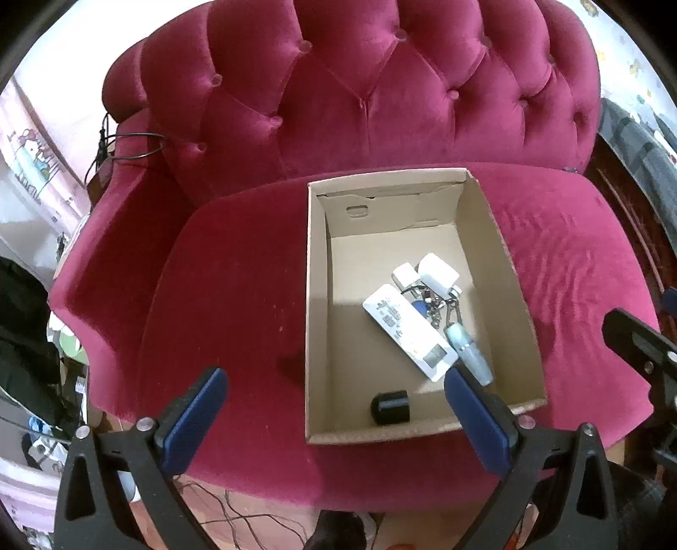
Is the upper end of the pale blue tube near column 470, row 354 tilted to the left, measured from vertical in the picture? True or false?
true
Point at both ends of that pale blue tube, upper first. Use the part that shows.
column 449, row 325 and column 490, row 384
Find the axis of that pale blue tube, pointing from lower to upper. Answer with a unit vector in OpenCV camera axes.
[-0.48, -0.73, 0.49]
